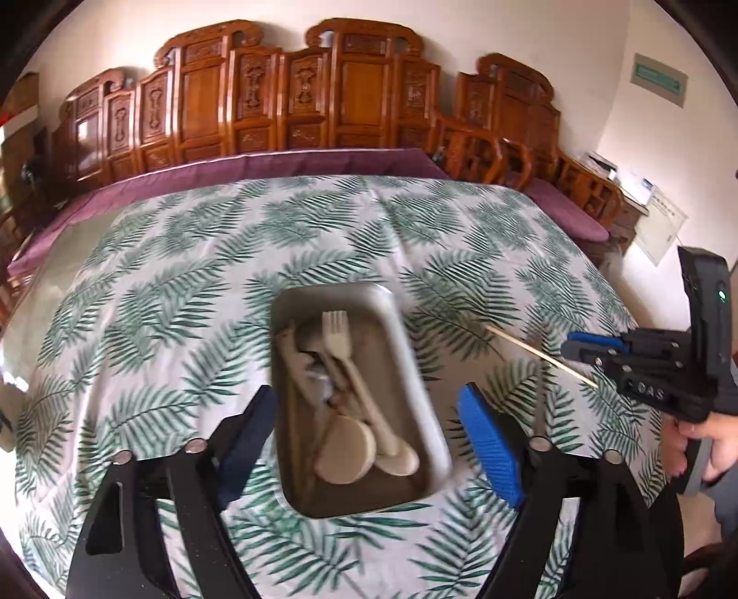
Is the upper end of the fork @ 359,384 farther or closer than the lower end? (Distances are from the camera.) farther
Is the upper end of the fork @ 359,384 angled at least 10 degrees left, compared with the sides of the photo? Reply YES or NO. YES
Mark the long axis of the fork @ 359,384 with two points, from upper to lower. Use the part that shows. 324,312 and 395,455
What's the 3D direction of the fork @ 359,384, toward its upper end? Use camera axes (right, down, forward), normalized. x=-0.43, y=-0.71, z=0.56
